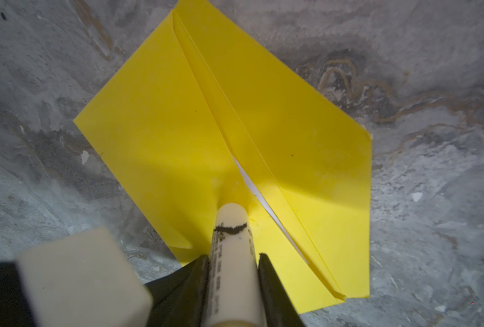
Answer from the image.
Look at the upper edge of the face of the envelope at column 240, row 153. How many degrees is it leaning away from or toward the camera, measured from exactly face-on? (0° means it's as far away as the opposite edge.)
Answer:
16 degrees toward the camera
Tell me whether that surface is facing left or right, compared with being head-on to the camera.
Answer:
Left
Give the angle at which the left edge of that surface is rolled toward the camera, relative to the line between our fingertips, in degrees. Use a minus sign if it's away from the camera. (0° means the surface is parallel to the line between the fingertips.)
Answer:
-12
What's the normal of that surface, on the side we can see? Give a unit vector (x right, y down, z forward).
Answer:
x=-0.14, y=0.31, z=-0.94
